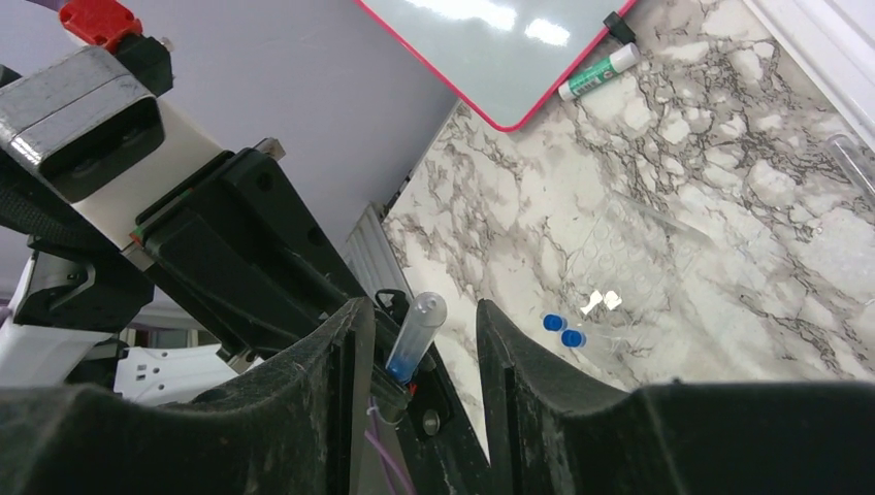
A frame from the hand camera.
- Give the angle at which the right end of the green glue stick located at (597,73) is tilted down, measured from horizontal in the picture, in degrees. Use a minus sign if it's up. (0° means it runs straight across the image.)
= -30
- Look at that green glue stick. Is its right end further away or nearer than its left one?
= nearer
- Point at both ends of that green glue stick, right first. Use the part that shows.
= (638,50) and (560,95)
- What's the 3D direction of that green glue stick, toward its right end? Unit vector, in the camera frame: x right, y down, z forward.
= [0.65, -0.25, -0.71]
